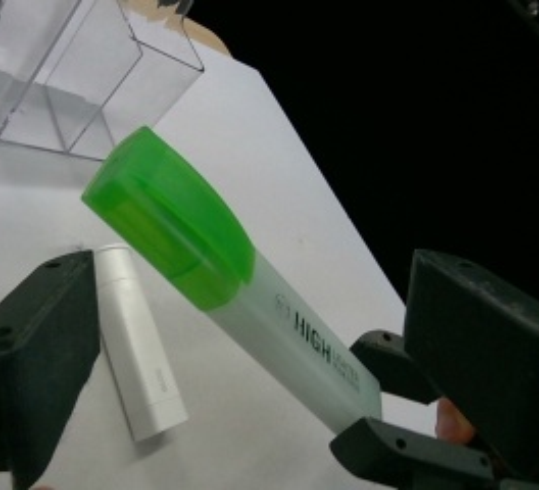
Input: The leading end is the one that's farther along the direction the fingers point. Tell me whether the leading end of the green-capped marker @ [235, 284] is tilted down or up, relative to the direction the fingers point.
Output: down
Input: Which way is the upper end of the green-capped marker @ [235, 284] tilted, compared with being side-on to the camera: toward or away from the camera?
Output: toward
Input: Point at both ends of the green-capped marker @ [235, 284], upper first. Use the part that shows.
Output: [108, 154] and [372, 424]
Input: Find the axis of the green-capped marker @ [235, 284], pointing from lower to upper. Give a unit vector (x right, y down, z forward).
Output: x=-0.50, y=-0.61, z=-0.62
